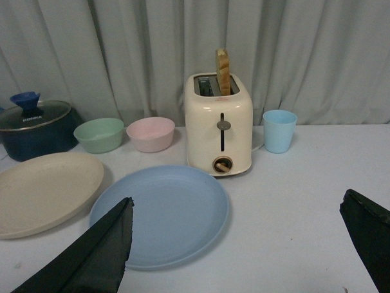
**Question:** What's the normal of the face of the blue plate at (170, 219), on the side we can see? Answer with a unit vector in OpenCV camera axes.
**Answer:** (-0.06, -0.85, -0.52)

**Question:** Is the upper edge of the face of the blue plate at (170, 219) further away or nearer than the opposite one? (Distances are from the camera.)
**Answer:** Further away.

